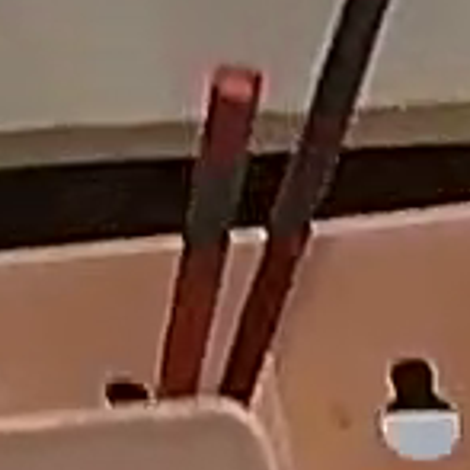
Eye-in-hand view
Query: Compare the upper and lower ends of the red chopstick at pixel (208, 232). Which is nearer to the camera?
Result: the upper end
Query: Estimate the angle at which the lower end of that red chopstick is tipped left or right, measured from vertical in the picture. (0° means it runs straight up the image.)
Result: left by 11 degrees
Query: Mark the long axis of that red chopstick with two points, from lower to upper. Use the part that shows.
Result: (175, 399) and (241, 64)
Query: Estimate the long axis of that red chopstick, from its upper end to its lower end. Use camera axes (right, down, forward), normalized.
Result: [-0.17, 0.80, 0.58]
